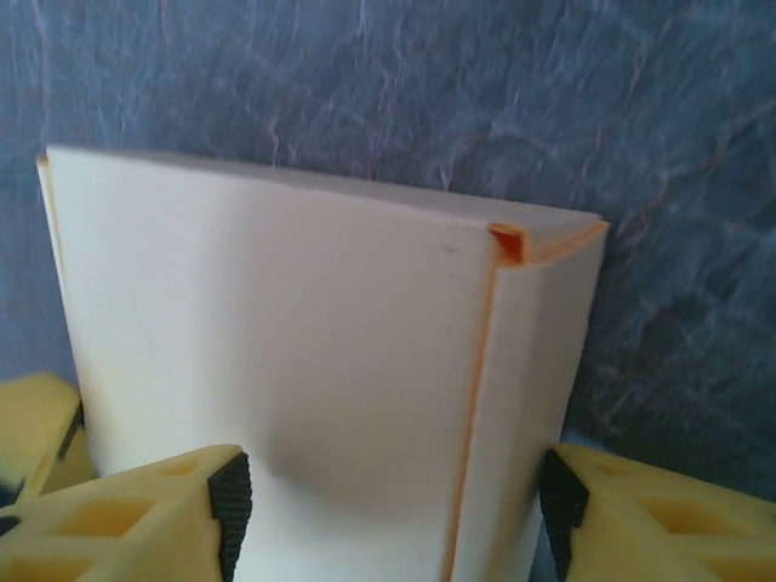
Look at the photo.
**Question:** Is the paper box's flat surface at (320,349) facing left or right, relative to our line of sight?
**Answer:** Left.

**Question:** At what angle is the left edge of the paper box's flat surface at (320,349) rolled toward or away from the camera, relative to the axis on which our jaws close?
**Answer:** 33° away.

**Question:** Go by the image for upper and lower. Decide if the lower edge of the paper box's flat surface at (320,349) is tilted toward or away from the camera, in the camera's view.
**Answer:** Away.

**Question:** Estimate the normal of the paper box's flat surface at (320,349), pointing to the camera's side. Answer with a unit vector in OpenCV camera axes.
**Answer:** [-0.56, 0.23, -0.80]

